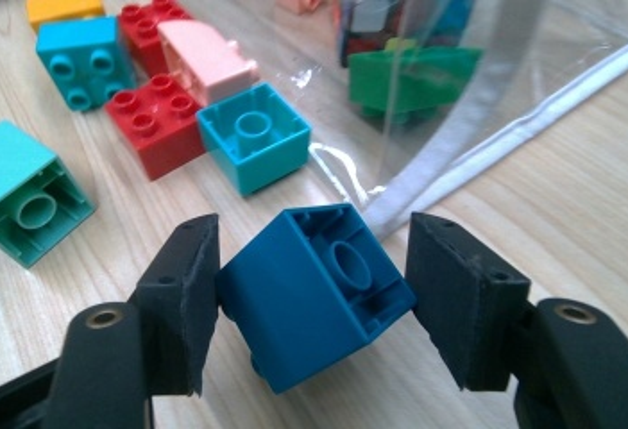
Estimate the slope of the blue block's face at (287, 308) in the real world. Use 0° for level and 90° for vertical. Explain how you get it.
Normal (right, down, forward): [-0.51, 0.07, -0.86]
Up: [0.06, -0.54, -0.84]
Result: 49°

